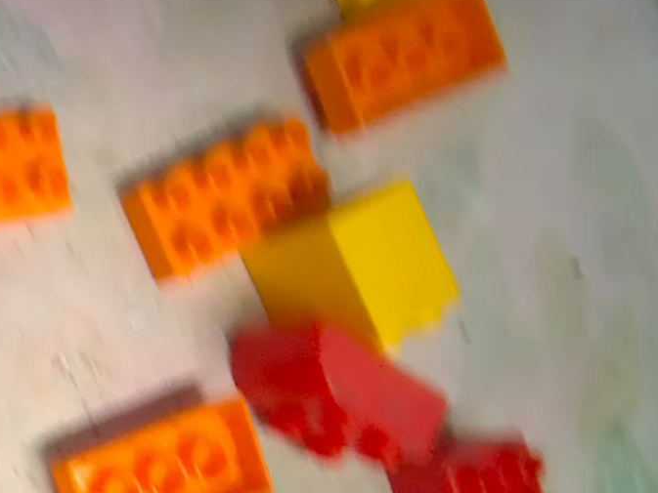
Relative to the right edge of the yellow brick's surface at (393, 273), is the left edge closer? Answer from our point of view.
yes
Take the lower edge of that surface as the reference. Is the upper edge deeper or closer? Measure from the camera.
deeper
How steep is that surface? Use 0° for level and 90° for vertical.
3 degrees
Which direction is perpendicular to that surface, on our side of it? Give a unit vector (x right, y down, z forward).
(0.75, -0.15, -0.64)
